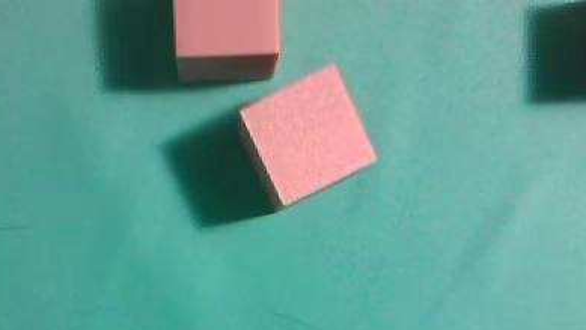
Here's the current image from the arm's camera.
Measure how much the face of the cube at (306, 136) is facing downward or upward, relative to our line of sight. Up by 12°.
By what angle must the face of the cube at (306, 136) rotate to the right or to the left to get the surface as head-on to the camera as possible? Turn it left by 6°.
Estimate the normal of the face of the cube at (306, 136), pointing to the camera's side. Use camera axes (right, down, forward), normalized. [0.09, -0.18, -0.98]
